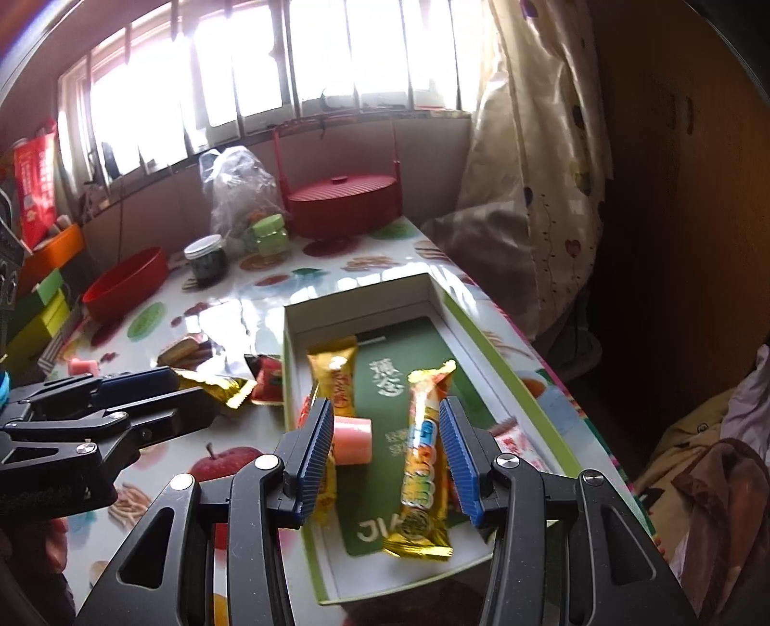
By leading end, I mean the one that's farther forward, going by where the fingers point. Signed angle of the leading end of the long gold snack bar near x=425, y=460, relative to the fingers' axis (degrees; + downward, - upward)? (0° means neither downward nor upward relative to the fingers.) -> -27
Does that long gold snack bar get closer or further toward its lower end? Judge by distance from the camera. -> Closer
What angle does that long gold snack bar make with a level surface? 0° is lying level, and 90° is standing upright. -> 2°
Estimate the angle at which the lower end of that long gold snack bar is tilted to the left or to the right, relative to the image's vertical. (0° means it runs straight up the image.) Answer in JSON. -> {"direction": "left", "degrees": 2}
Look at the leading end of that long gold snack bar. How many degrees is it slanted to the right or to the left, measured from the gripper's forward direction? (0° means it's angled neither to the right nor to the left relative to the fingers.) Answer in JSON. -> {"direction": "right", "degrees": 6}
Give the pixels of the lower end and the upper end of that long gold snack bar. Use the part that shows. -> x=420, y=559 and x=427, y=359
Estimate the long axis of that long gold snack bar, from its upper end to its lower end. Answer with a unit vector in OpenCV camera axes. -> (-0.10, 0.62, -0.78)
